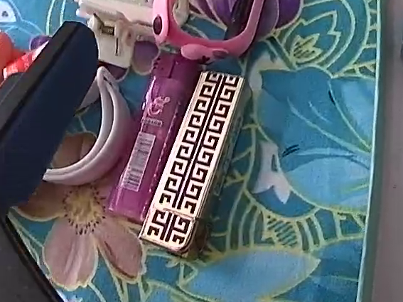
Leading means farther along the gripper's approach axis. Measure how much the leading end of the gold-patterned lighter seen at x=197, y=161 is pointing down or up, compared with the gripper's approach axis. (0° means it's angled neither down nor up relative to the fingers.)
Up by 26°.
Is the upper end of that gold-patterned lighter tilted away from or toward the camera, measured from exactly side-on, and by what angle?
Away from the camera by 12°.
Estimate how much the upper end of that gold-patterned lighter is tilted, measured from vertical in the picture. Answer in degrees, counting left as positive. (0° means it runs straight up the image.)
-19
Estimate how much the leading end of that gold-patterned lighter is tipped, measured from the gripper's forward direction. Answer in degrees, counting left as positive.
-15
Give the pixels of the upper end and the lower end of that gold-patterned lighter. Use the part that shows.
x=228, y=70 and x=166, y=251
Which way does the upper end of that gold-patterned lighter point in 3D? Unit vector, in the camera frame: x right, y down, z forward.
x=0.31, y=-0.92, z=0.22
